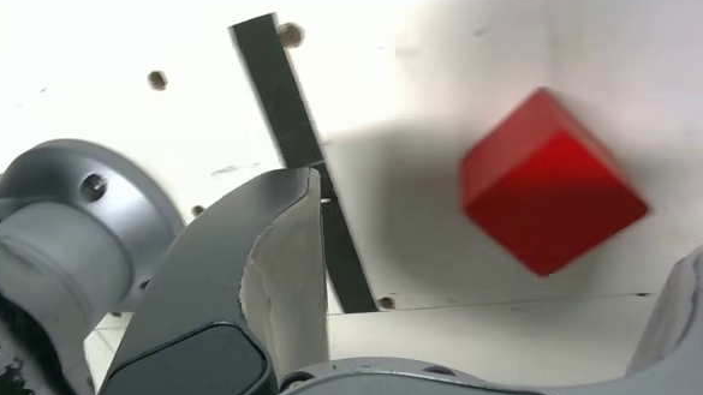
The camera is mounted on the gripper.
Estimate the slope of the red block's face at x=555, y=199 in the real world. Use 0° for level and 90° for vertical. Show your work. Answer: Normal (right, down, forward): (-0.18, 0.49, -0.86)
Up: (-0.17, 0.50, -0.85)
Result: 1 degree
